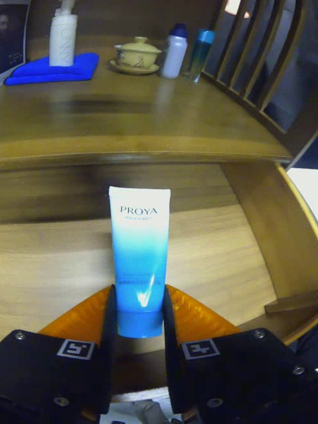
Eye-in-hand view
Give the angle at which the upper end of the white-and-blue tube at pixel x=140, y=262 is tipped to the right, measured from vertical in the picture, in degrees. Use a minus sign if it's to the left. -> -1
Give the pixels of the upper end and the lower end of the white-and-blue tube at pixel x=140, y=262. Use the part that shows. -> x=139, y=186 and x=141, y=338
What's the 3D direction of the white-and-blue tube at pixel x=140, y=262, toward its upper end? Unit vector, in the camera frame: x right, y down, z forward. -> (-0.01, -1.00, -0.06)
